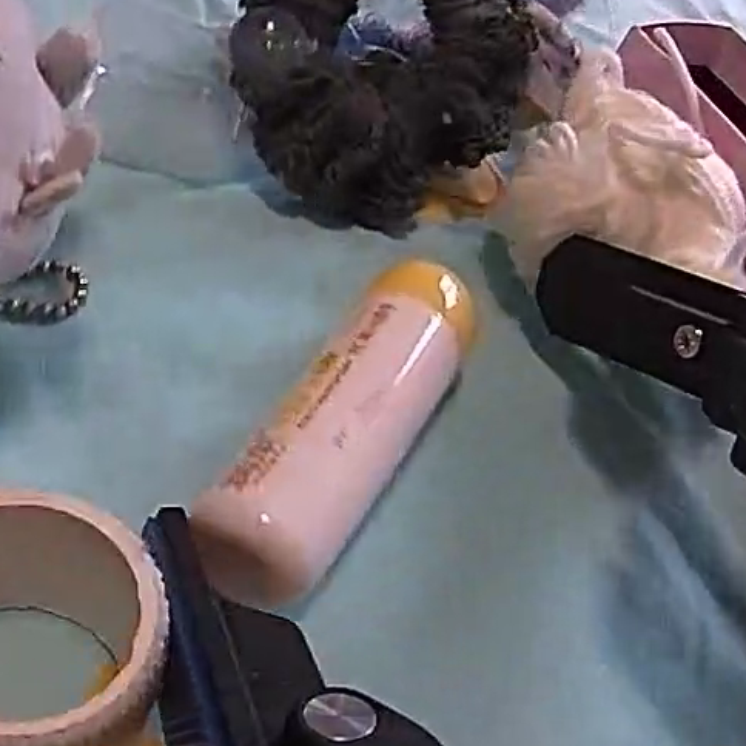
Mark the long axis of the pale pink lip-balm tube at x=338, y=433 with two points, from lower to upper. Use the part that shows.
x=223, y=593 and x=444, y=268
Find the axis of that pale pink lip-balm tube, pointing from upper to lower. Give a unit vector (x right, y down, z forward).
(-0.42, 0.62, -0.67)
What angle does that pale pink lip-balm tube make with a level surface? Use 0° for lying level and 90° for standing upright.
3°
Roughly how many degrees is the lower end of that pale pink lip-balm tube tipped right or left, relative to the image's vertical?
34° left
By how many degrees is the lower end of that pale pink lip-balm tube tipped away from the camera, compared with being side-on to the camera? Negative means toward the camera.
-40
